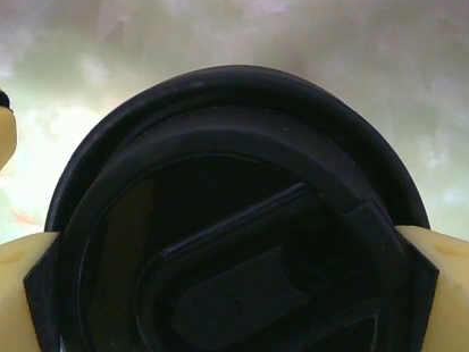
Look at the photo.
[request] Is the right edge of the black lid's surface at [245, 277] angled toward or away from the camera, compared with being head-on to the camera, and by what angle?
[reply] 6 degrees toward
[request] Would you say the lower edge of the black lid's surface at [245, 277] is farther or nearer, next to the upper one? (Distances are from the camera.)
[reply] farther
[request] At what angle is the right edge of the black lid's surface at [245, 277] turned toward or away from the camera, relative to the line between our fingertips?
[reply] 8 degrees toward
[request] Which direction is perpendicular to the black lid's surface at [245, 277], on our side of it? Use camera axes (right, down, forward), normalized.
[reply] (-0.11, 0.24, -0.96)
